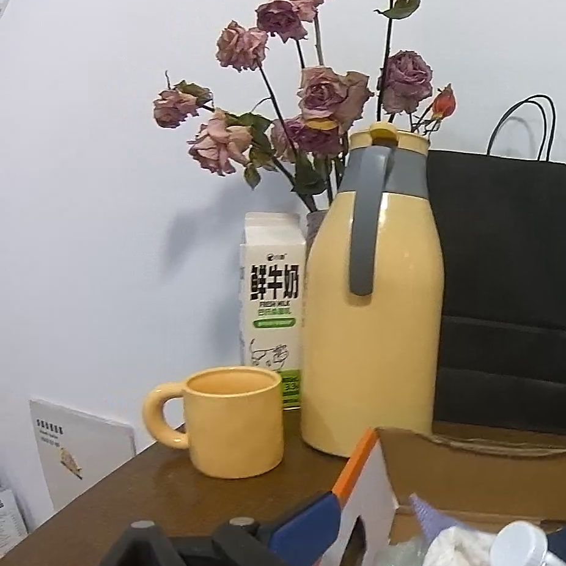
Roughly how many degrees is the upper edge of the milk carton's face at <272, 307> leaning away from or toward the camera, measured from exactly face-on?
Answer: 6° toward
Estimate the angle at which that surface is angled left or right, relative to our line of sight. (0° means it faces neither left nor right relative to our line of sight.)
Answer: 5° right
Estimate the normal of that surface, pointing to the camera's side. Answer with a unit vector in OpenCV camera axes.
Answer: [0.10, 0.05, -0.99]
